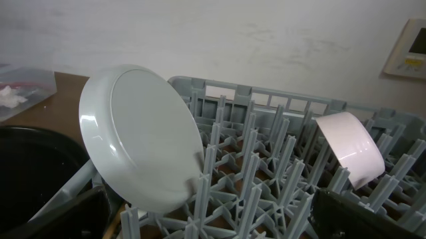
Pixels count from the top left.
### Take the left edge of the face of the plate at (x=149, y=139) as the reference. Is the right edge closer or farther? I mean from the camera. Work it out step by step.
Normal (right, down, forward): x=0.84, y=-0.38, z=-0.38
Result: farther

